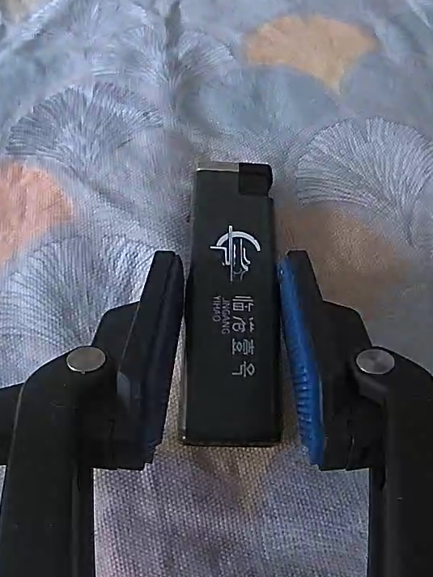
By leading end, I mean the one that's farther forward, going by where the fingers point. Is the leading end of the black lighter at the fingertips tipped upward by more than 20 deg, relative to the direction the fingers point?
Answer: Yes.
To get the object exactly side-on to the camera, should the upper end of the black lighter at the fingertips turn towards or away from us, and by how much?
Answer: Turn it 26 deg towards us.
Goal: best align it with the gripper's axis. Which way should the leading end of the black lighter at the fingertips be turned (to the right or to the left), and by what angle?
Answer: Turn it 2 deg left.
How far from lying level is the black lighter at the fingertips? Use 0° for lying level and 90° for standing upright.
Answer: 2 deg.
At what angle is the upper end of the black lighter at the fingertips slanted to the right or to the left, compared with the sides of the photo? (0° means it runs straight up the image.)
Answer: 1 deg right.
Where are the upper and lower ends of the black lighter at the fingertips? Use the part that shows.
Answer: (235,163) and (230,446)
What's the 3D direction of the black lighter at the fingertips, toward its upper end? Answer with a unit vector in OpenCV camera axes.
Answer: [0.03, -0.90, 0.43]
